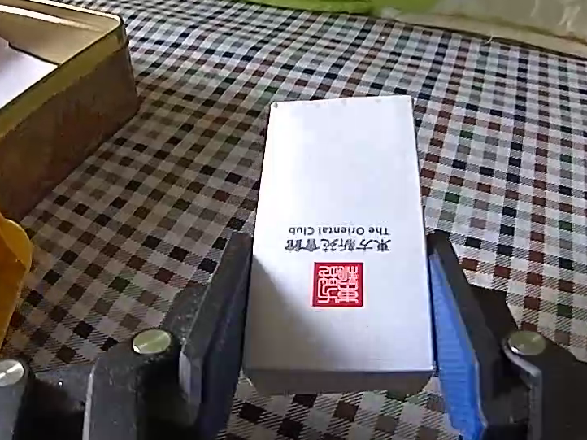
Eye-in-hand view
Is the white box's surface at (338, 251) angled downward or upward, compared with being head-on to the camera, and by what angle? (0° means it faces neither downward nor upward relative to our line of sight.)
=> up by 26 degrees
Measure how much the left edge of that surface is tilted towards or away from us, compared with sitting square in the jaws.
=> away by 4 degrees
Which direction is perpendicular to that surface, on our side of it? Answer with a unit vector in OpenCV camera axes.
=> (-0.14, -0.50, -0.86)
